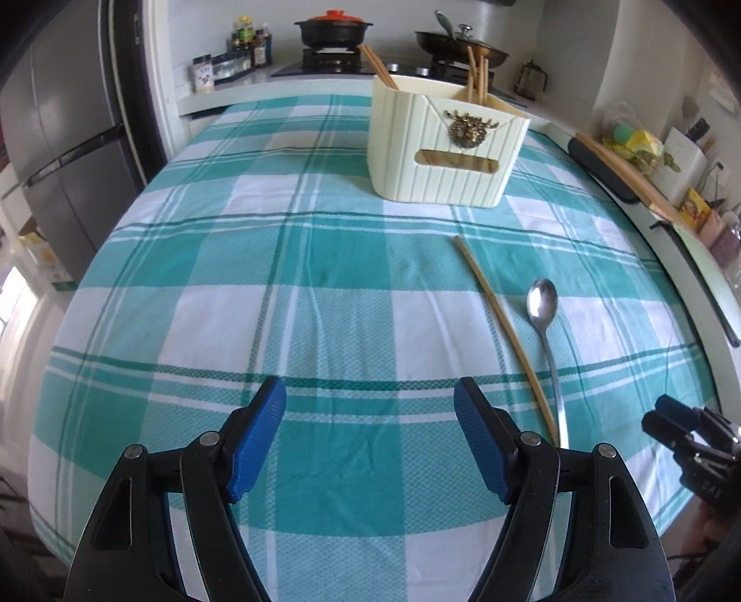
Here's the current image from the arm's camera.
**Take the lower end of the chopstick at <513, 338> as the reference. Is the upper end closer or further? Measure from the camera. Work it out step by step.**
Ends: upper <455, 236>; lower <558, 445>
Axis, lower to upper (right, down, forward): [-0.24, -0.79, 0.56]
Result: Further.

